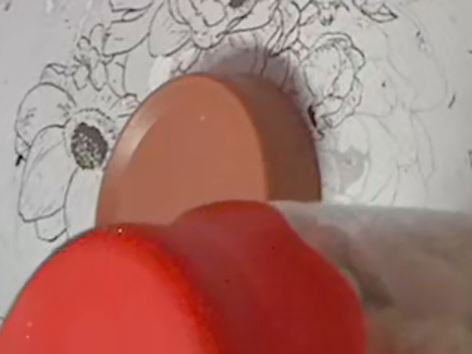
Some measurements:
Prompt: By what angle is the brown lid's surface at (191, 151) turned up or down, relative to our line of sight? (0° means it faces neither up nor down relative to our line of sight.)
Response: up by 7°

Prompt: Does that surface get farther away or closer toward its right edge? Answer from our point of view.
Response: closer

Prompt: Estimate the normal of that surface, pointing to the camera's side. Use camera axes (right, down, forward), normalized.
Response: x=-0.72, y=-0.06, z=-0.69

